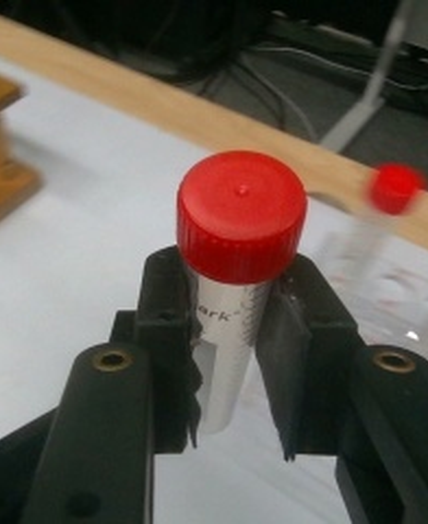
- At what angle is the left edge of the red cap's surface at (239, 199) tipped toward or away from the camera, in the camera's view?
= 0 degrees.
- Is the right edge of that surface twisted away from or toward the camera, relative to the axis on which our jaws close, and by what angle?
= 7 degrees toward.
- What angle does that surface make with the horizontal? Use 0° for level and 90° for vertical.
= 21 degrees.
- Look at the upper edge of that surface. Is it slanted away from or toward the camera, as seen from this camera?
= Away.
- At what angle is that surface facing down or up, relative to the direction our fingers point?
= 40 degrees up.
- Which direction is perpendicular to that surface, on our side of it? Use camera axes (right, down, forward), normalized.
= (-0.05, -0.37, -0.93)
